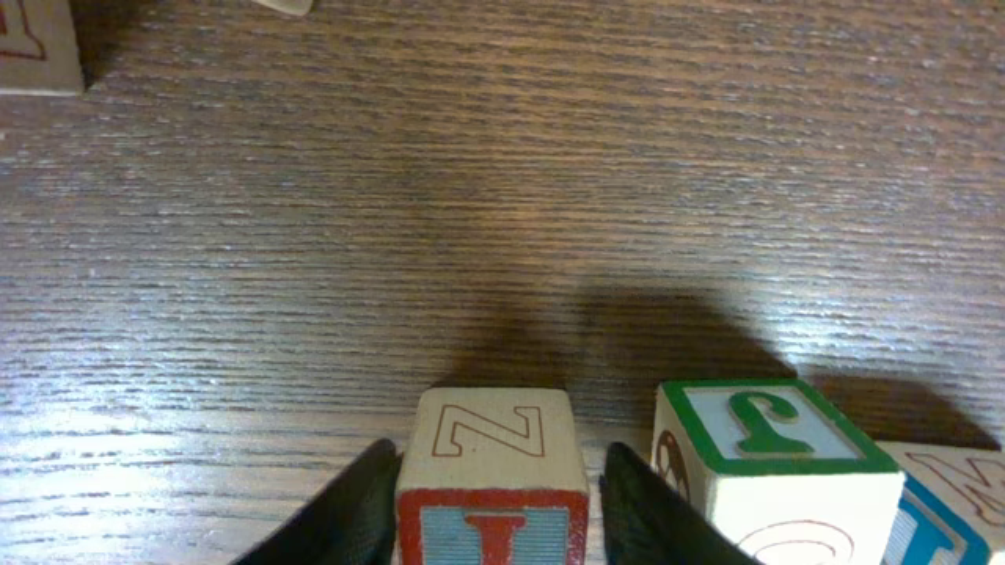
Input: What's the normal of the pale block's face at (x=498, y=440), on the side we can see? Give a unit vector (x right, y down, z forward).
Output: [0.00, -0.95, -0.31]
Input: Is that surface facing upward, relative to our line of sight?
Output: Yep
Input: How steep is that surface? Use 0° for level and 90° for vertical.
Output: 90 degrees
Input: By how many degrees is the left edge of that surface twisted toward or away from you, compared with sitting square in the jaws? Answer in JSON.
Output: {"direction": "none", "degrees": 0}
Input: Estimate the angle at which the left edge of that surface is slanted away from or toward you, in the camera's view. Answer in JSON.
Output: {"direction": "none", "degrees": 0}
